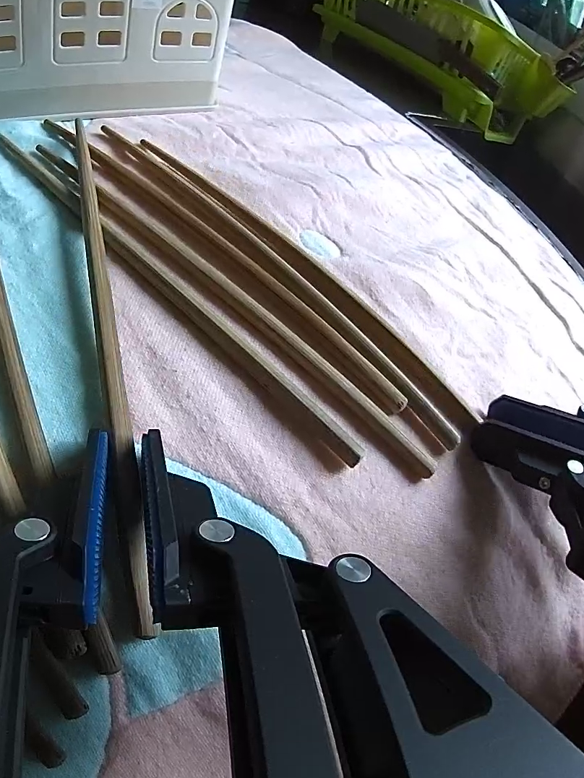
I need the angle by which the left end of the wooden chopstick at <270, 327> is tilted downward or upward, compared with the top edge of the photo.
upward by 40°
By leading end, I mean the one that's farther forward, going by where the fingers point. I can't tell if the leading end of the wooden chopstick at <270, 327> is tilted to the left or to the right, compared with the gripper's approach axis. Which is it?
to the left
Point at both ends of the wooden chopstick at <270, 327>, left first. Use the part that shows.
<95, 192> and <433, 473>
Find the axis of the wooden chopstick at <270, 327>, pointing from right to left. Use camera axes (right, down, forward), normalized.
[-0.75, -0.65, 0.07]
